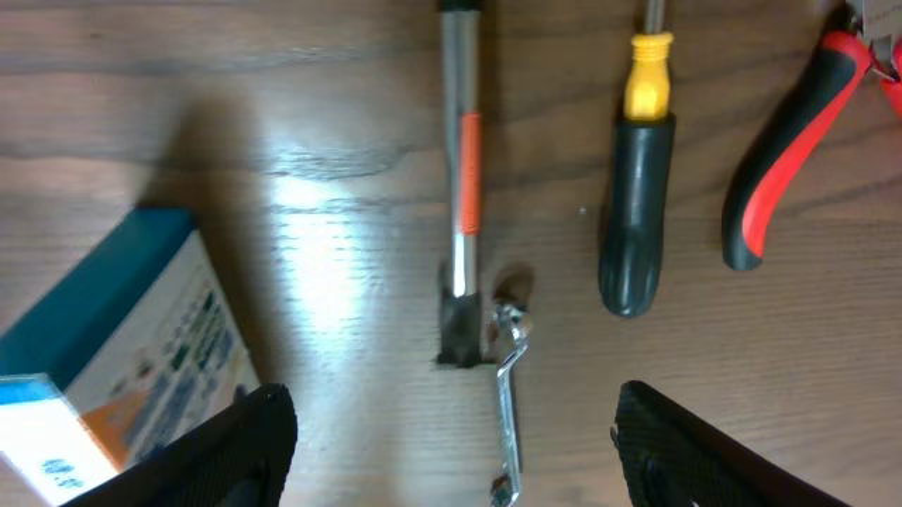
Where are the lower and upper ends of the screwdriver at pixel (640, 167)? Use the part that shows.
(628, 316) and (653, 0)

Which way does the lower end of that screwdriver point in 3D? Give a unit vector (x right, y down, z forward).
[0.10, 0.89, 0.44]

